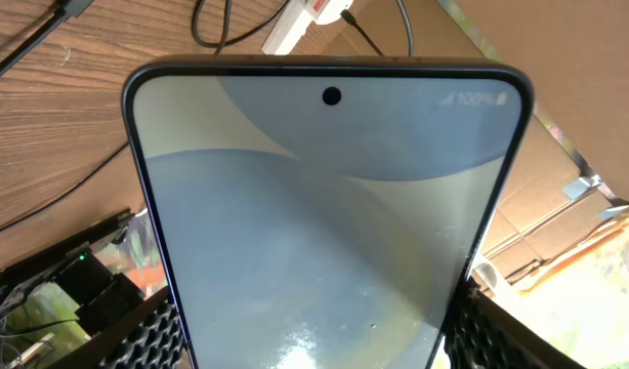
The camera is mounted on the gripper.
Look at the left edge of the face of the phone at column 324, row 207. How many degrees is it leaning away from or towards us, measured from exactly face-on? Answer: Towards by 2 degrees
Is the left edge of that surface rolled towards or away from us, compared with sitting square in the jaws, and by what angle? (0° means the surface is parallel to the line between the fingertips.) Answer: Away by 1 degree
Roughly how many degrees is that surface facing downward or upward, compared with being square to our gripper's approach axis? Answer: Down by 3 degrees
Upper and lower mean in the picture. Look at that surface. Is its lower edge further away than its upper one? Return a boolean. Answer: True
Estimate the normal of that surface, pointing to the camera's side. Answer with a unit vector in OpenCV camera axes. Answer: [0.01, 0.49, -0.87]
